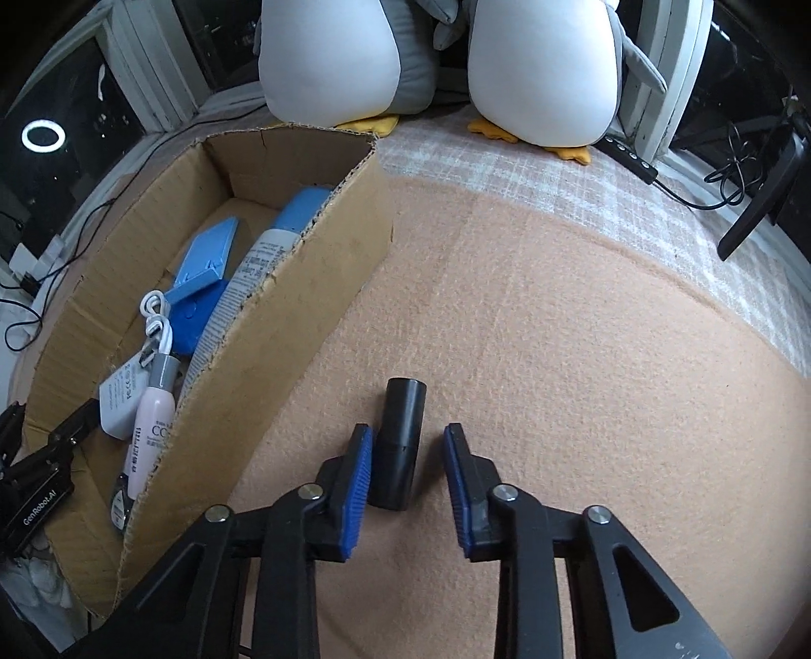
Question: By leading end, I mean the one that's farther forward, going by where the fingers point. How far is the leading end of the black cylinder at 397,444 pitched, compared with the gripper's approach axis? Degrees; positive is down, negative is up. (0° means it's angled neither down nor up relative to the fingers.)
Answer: -55

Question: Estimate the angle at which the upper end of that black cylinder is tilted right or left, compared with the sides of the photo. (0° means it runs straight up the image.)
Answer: Right by 8 deg

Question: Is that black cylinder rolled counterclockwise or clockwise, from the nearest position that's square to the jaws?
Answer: Clockwise

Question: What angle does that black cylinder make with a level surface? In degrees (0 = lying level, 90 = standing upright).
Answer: 1 deg

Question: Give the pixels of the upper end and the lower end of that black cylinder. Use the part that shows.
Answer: 407,378 and 388,509

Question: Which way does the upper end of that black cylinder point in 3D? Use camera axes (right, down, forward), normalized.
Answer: [0.14, -0.90, 0.41]

